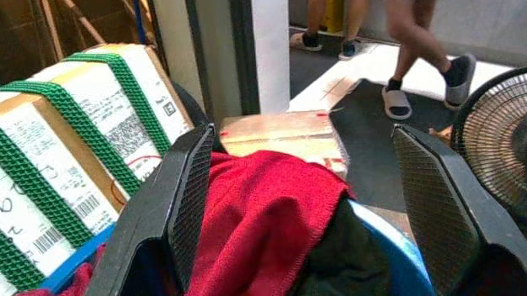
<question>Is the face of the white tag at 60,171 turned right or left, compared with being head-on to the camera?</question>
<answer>right</answer>
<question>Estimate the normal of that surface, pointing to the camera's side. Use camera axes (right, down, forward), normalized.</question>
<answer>(0.75, -0.07, -0.66)</answer>
